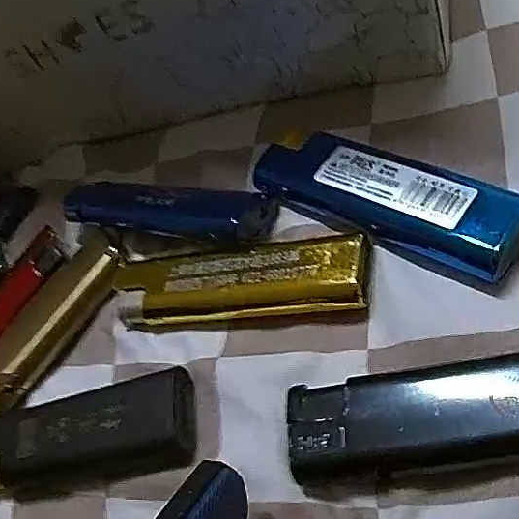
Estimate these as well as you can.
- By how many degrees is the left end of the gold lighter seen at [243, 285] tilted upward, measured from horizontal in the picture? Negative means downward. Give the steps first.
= Ends: left [116, 304]; right [371, 268]
Result: -8
